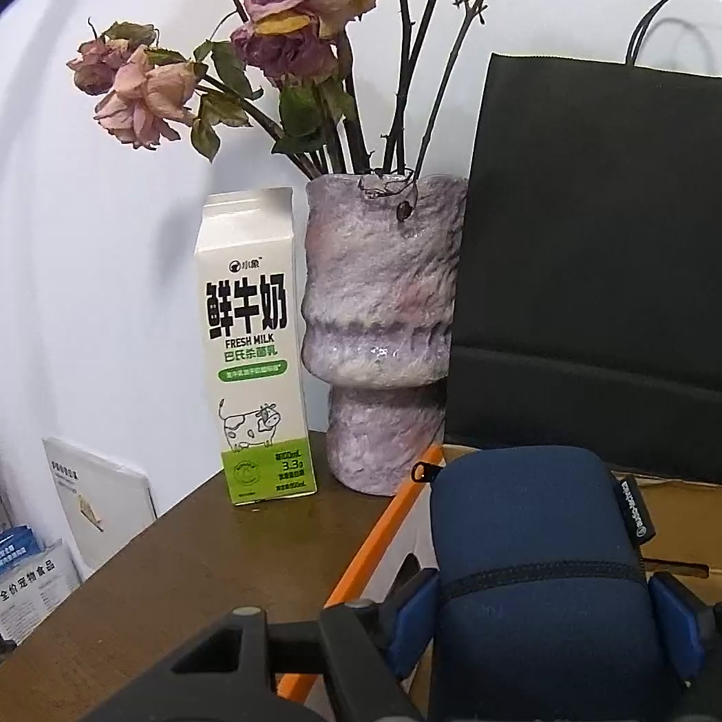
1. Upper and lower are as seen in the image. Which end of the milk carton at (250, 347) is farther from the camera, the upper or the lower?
lower
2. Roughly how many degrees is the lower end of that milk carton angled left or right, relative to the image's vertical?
right by 6 degrees
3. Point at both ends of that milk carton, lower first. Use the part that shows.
(275, 502) and (244, 191)
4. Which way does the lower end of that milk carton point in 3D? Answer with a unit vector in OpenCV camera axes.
x=0.07, y=0.96, z=0.26
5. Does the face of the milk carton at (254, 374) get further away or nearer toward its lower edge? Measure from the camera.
further away
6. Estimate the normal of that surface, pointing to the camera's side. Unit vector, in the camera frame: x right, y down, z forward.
x=0.15, y=0.26, z=-0.95
